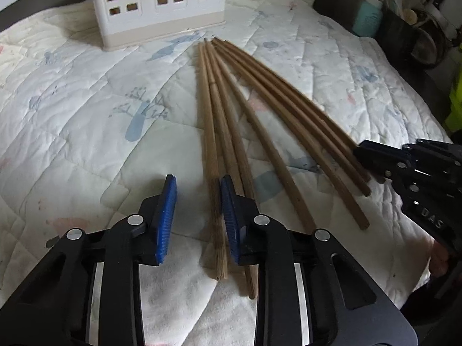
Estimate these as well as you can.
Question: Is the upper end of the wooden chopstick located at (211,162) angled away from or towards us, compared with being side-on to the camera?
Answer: Away.

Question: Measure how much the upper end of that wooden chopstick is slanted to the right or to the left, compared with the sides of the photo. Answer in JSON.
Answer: {"direction": "left", "degrees": 5}

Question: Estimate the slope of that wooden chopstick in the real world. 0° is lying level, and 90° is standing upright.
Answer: 1°.

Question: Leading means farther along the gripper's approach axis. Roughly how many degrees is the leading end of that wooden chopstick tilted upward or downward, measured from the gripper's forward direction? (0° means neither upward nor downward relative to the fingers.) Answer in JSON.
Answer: {"direction": "up", "degrees": 38}

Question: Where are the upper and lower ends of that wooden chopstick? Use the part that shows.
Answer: (200,43) and (221,279)

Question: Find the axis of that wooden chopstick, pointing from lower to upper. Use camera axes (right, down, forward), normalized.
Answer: (-0.12, -0.91, 0.41)

